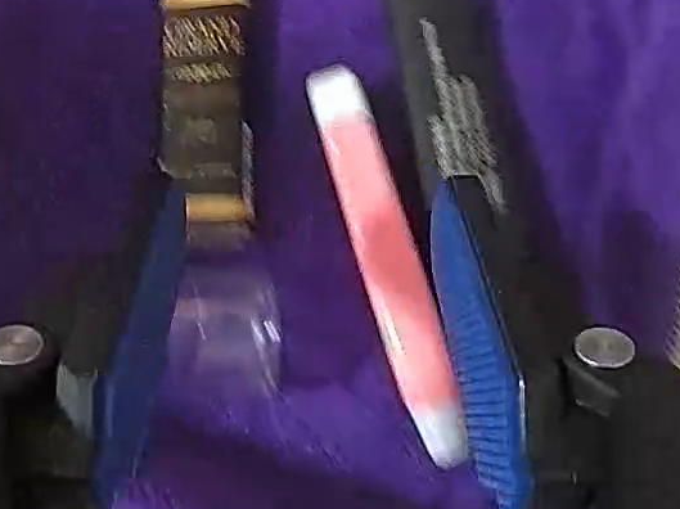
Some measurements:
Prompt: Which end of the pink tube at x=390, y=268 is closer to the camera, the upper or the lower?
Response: The lower end

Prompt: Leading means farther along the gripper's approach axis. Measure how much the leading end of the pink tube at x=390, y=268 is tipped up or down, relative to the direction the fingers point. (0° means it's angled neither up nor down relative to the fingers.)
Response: 43 degrees up

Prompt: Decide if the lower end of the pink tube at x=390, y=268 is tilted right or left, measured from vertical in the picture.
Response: Right

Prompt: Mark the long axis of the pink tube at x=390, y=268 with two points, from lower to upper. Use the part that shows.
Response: x=453, y=465 and x=326, y=69

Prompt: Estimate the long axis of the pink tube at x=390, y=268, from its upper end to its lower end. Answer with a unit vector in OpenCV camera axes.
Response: x=0.28, y=0.94, z=-0.21

